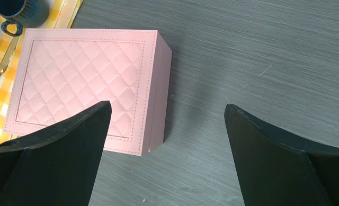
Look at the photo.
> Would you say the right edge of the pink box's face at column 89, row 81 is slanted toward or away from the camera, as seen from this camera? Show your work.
Normal (right, down, forward): (-0.21, -0.06, -0.98)
Result: Toward the camera.
